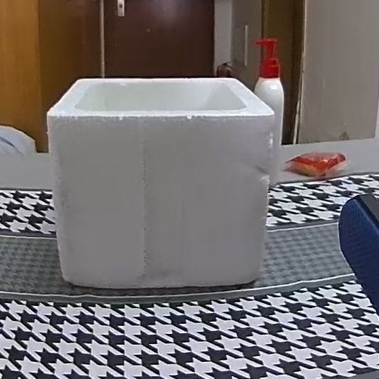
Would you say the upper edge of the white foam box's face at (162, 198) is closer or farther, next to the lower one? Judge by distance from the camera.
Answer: Closer.
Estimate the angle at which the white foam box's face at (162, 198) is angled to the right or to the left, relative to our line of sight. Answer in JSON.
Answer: {"direction": "right", "degrees": 3}
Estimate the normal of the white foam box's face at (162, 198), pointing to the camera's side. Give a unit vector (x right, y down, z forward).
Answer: (0.10, 0.40, -0.91)
